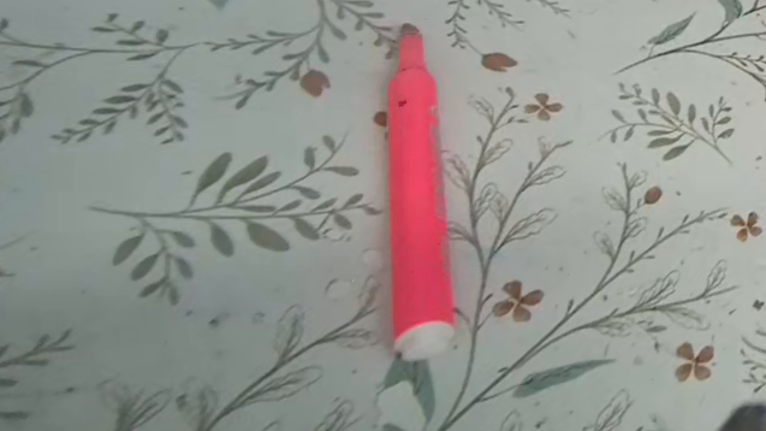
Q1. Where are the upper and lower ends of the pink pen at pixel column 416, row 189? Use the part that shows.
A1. column 408, row 26 and column 425, row 359

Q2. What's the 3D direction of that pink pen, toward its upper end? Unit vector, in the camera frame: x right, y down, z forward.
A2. (-0.08, -0.88, 0.48)

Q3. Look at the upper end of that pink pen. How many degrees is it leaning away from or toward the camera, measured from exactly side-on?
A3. Away by 30 degrees.

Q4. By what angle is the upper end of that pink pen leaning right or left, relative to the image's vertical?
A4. Left by 3 degrees.

